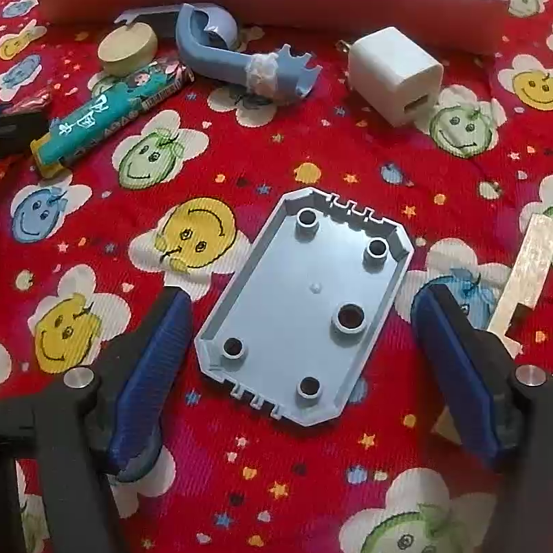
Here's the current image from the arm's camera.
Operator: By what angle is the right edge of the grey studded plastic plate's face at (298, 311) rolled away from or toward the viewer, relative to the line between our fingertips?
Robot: 2° toward
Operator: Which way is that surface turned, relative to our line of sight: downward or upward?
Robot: Up
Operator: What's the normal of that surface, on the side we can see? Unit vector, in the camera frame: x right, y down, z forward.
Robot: x=-0.10, y=-0.34, z=-0.93
